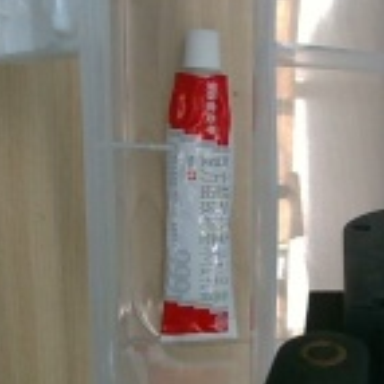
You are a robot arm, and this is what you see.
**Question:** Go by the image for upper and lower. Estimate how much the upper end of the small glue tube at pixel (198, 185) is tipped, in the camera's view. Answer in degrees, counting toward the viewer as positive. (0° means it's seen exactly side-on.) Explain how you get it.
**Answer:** Ends: upper (201, 29); lower (196, 336)
Axis, lower to upper (right, down, forward): (0.02, -0.99, -0.10)
Result: 5

